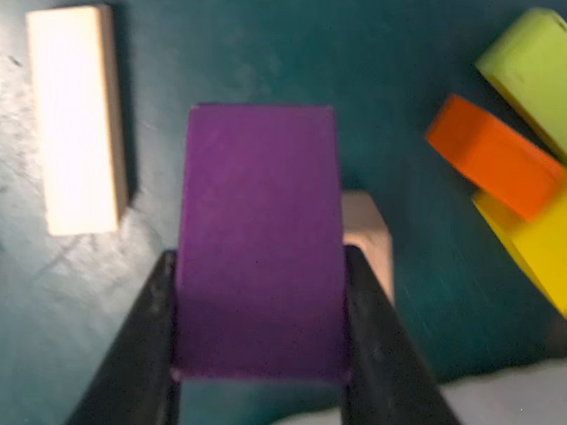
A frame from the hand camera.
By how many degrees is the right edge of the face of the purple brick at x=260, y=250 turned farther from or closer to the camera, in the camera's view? farther by 1 deg
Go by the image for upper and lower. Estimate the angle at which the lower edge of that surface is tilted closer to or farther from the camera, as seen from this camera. 0 deg
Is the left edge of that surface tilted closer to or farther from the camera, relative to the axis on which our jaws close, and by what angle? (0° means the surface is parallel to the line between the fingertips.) 0 deg
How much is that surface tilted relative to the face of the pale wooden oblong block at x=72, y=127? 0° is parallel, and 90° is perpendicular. 28 deg
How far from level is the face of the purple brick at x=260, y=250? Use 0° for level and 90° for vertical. 27 deg
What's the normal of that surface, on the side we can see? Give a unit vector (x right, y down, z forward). (0.06, -0.07, -1.00)
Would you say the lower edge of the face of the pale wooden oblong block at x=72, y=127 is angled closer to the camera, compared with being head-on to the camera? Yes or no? no
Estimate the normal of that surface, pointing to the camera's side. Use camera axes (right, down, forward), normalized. (0.06, 0.40, -0.91)
